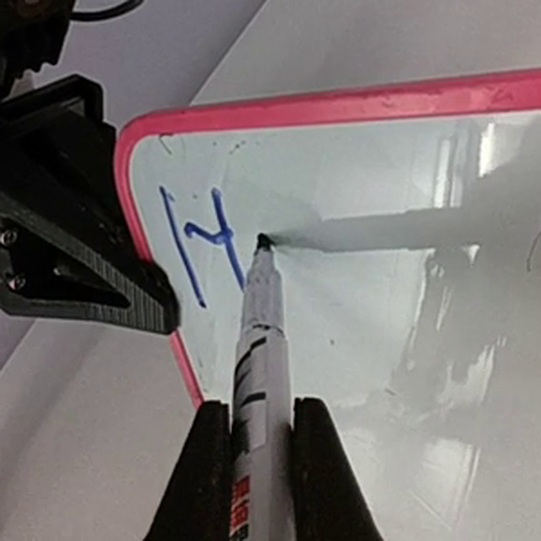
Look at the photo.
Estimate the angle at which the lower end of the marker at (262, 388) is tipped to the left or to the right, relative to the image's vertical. 0 degrees.
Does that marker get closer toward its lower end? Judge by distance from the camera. Yes.
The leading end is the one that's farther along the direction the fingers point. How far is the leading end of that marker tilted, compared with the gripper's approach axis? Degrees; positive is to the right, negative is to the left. 0
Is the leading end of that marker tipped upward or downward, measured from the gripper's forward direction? Downward.
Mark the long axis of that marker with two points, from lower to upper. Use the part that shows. (261, 540) and (263, 236)
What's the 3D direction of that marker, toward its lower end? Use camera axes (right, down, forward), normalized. x=0.01, y=0.49, z=-0.87
